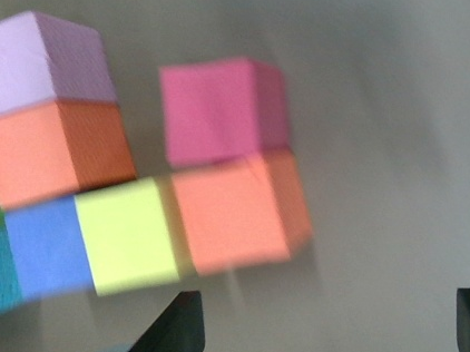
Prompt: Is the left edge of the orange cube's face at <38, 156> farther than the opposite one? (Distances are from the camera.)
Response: yes

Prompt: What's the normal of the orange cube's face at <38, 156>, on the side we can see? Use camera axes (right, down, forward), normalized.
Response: x=-0.39, y=0.10, z=-0.91

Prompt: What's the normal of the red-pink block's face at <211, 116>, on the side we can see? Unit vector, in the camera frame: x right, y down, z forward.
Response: x=-0.43, y=0.06, z=-0.90

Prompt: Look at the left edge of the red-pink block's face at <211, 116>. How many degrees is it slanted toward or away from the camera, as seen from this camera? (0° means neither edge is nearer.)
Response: away by 28°

